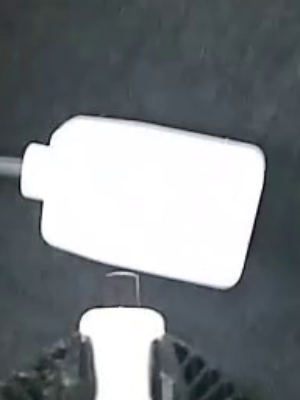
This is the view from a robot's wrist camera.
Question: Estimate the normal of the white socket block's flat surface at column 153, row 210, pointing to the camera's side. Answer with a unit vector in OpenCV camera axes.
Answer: (-0.13, 0.27, -0.95)

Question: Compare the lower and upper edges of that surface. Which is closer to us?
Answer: the upper edge

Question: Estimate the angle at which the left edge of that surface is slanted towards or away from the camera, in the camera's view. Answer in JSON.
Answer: {"direction": "away", "degrees": 7}

